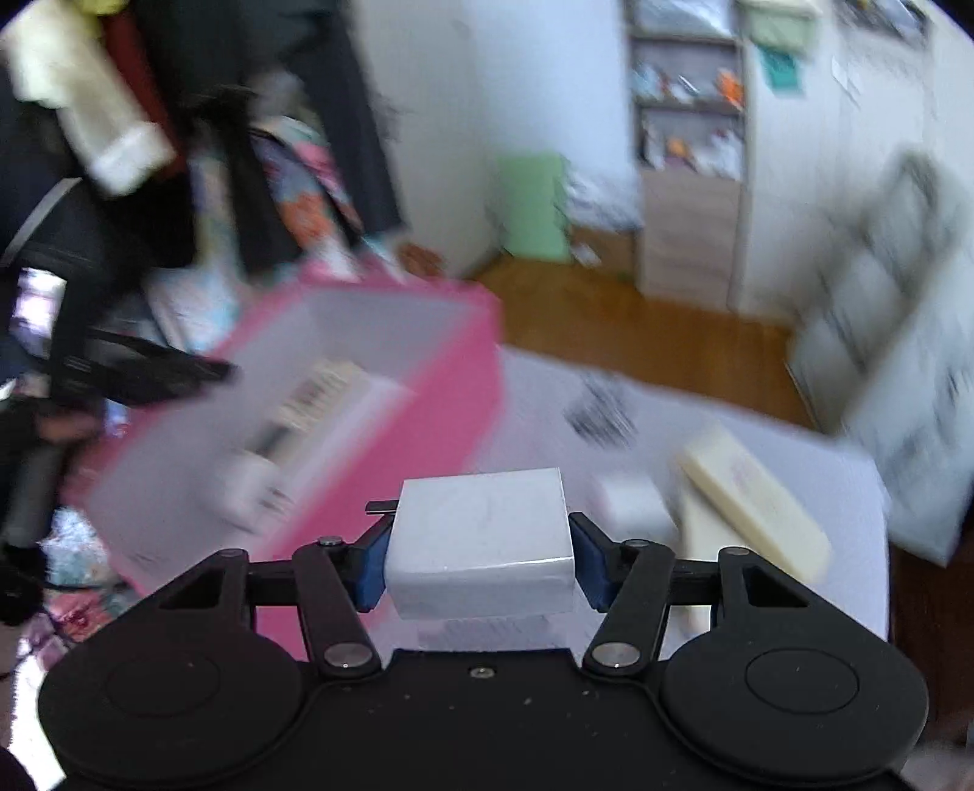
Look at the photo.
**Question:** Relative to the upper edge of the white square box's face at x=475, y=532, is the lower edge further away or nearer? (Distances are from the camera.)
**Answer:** nearer

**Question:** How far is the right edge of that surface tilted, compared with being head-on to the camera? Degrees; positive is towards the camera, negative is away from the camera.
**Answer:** 5

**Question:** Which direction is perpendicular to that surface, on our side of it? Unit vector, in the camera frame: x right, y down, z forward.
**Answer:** [-0.06, -0.83, -0.55]

